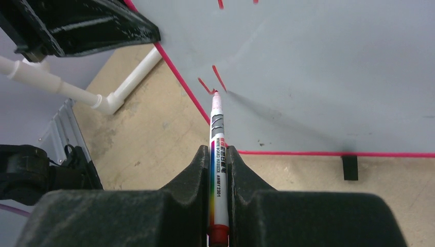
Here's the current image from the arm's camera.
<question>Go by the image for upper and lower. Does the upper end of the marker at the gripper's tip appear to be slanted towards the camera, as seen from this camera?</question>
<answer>no</answer>
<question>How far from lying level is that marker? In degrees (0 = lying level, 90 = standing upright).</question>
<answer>28 degrees</answer>
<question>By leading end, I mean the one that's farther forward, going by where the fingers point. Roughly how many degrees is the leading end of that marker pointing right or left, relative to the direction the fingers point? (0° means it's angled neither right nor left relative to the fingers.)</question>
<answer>1 degree left</answer>
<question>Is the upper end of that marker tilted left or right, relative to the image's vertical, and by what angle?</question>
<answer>1 degree left</answer>
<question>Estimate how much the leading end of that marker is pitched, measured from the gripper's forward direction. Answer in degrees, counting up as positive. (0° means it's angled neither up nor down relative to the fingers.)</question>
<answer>-13</answer>
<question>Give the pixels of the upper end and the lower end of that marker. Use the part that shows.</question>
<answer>(216, 91) and (219, 246)</answer>
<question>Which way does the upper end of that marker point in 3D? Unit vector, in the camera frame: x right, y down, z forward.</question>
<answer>[-0.01, -0.55, 0.84]</answer>
